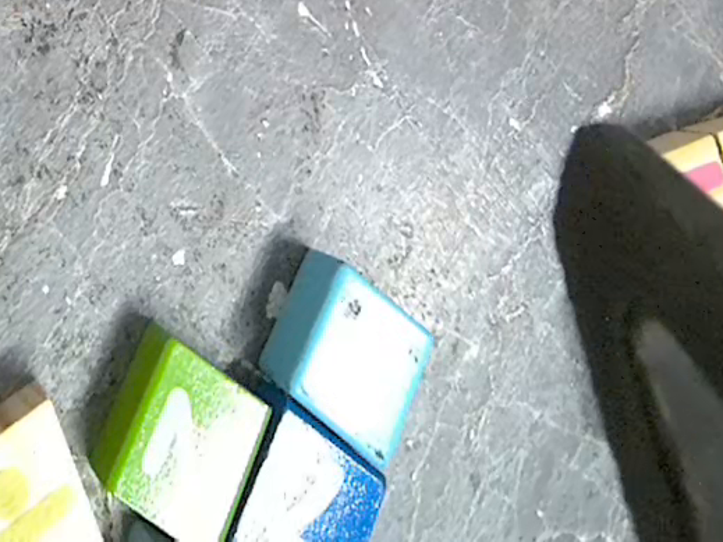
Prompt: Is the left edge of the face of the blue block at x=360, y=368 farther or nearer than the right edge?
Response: nearer

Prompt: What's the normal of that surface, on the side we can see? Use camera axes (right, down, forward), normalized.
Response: (0.48, 0.23, -0.85)

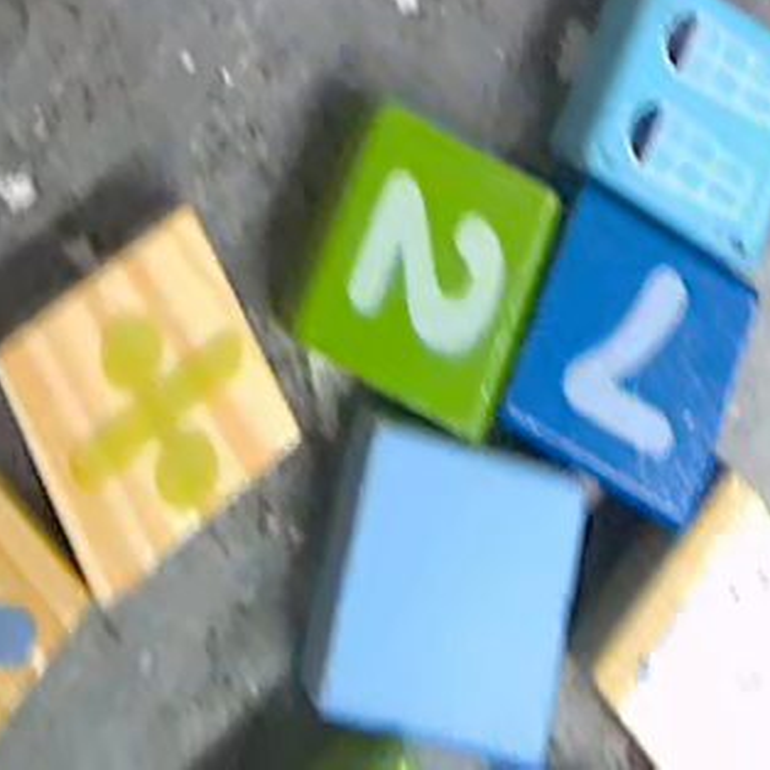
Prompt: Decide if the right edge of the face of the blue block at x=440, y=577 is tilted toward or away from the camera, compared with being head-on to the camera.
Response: away

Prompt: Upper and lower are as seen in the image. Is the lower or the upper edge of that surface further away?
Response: lower

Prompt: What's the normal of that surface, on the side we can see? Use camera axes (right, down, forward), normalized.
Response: (0.21, 0.16, -0.97)

